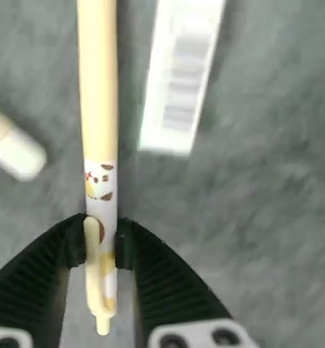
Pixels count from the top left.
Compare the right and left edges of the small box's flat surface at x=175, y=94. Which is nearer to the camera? Left.
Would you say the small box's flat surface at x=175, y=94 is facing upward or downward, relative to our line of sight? Down.
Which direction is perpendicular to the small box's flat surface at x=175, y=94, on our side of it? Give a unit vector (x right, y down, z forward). x=0.23, y=0.38, z=-0.89
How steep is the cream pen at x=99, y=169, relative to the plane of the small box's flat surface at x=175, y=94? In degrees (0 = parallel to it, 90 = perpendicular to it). 1 degree.
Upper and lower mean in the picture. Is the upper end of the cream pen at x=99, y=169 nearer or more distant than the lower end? Nearer.
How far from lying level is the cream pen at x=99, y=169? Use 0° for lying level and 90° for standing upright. 1 degree.
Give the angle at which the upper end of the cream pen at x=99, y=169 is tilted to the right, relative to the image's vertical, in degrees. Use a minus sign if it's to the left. -1
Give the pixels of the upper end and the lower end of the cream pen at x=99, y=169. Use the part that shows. x=95, y=0 and x=103, y=335
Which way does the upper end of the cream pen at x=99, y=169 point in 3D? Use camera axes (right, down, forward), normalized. x=0.06, y=-0.91, z=-0.41
